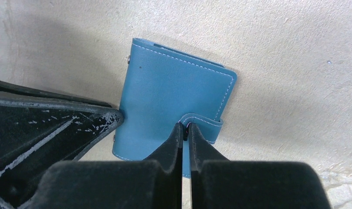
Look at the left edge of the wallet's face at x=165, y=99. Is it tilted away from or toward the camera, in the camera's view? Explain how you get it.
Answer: Normal (right, down, forward): (-0.16, 0.32, -0.93)
Result: away from the camera
